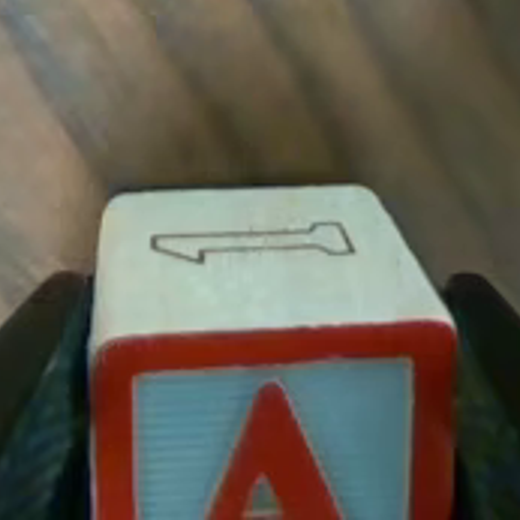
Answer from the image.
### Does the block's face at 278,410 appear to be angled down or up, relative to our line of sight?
down

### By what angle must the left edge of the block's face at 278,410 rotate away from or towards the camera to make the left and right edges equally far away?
turn it away from the camera by 7°

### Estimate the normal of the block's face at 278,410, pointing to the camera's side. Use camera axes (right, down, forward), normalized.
x=0.10, y=0.31, z=-0.95

